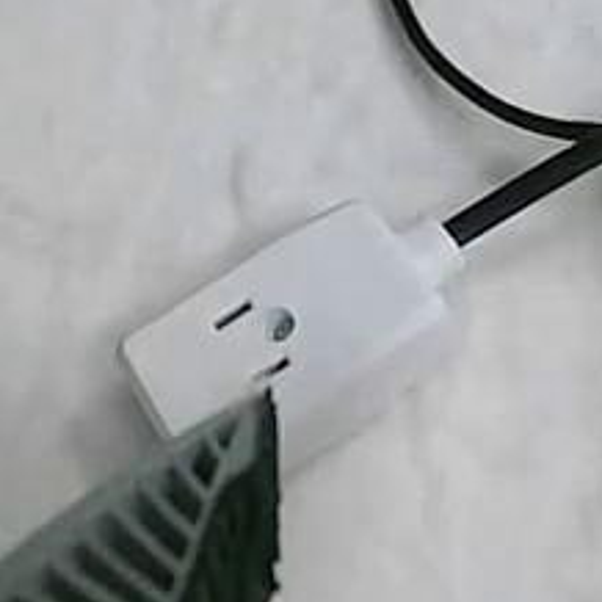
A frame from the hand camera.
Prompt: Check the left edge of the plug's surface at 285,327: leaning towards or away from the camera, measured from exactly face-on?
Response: Away.

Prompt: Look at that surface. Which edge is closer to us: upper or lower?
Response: Lower.

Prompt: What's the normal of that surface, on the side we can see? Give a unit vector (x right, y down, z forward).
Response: (-0.13, -0.37, -0.92)

